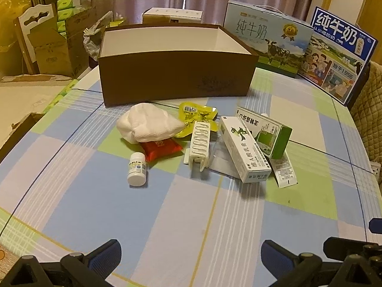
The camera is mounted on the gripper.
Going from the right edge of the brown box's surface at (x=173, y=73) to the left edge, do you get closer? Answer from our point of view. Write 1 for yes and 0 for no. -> 1
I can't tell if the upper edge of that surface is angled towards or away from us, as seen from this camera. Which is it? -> towards
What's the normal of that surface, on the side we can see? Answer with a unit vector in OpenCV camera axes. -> [0.26, 0.70, -0.66]
